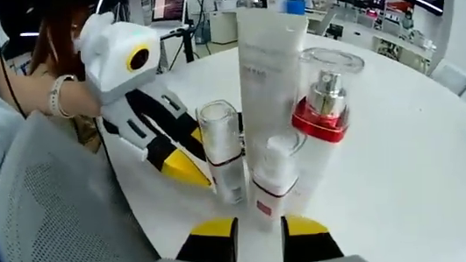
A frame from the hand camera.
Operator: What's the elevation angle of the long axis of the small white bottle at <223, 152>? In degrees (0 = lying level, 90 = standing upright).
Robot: 85 degrees
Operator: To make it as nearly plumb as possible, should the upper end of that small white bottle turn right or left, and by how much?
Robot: Turn it left by 2 degrees
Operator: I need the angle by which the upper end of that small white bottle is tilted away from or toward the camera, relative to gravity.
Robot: Away from the camera by 4 degrees
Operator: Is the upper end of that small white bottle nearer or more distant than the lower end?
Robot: Nearer
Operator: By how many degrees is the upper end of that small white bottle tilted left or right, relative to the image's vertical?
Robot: Left by 8 degrees
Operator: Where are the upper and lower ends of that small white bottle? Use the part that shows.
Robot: <217, 100> and <232, 205>
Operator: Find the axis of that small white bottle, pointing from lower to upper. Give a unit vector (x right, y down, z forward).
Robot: x=-0.07, y=-0.81, z=-0.58
